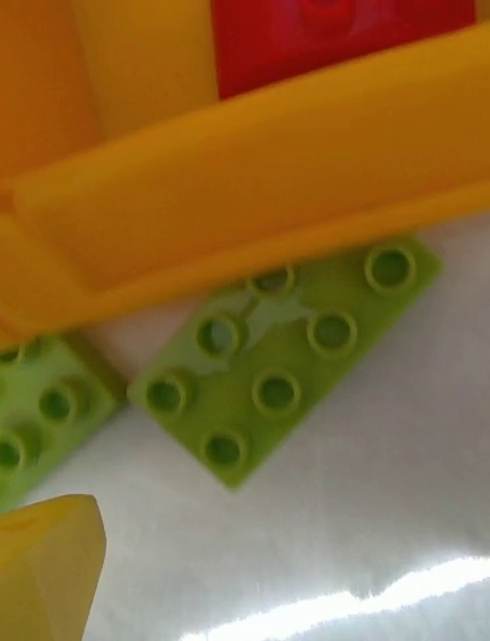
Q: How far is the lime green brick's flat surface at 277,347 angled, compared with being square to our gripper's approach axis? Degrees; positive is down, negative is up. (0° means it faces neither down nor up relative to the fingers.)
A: -20
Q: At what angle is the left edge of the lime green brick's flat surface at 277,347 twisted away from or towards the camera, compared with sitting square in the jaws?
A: 5 degrees away from the camera
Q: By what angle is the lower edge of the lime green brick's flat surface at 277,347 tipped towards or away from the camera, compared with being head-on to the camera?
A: 9 degrees away from the camera
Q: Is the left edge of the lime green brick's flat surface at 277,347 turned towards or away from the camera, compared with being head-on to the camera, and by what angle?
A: 8 degrees away from the camera
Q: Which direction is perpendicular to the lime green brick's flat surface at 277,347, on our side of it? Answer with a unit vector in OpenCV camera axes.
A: [-0.20, 0.10, -0.97]
